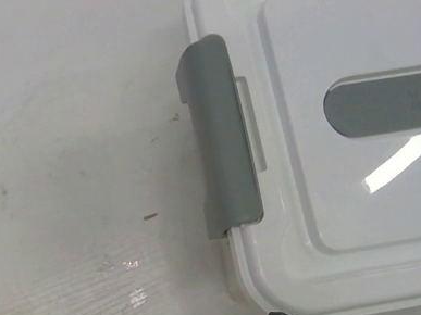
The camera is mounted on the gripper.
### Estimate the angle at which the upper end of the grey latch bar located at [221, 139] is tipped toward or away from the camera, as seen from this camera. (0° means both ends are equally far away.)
Away by 23°.

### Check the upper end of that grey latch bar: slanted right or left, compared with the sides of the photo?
Left.

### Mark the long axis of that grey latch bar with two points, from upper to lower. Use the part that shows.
[199, 38] and [242, 233]

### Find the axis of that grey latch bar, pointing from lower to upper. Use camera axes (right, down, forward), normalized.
[-0.21, -0.91, 0.35]

